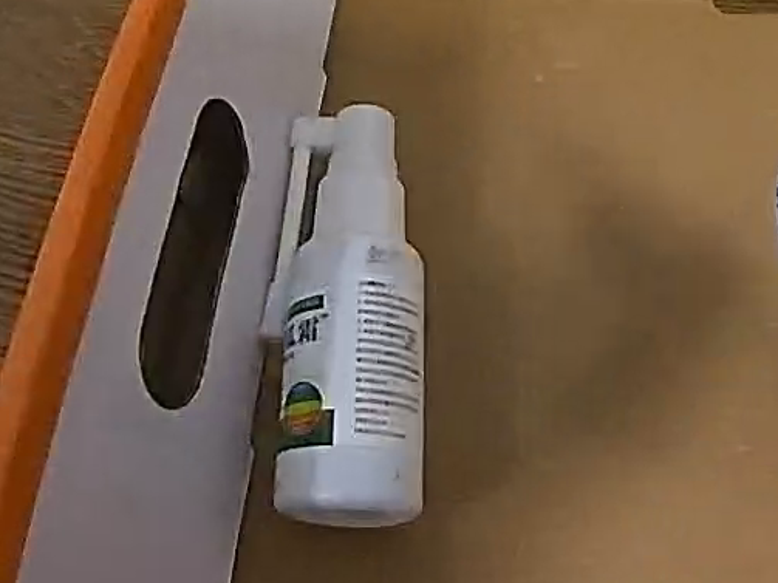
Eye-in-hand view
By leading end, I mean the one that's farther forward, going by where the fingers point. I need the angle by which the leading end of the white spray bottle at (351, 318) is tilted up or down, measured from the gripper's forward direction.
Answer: 21 degrees up.
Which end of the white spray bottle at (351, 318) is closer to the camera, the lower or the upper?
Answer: Lower.
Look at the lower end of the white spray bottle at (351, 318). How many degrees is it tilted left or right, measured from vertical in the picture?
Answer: 2 degrees right.
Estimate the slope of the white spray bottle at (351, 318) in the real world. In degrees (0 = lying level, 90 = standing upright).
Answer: 4 degrees.
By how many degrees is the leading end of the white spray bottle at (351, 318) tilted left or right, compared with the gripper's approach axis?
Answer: 2 degrees left.
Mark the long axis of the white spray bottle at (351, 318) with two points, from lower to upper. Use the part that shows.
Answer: (358, 527) and (345, 106)
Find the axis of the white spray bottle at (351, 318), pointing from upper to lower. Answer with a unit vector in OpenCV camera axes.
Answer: (0.05, 0.89, -0.46)
